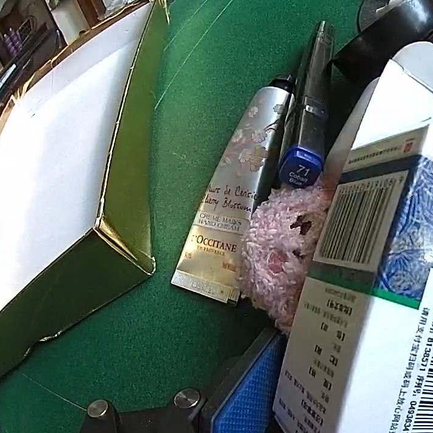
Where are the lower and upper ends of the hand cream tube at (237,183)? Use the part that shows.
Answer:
(198,294) and (288,78)
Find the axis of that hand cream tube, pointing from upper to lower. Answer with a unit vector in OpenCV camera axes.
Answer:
(-0.38, 0.92, -0.11)
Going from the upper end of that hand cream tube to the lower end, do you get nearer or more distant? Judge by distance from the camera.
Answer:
nearer
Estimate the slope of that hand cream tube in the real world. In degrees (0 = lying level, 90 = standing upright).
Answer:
11°
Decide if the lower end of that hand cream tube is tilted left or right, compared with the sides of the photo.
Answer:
left
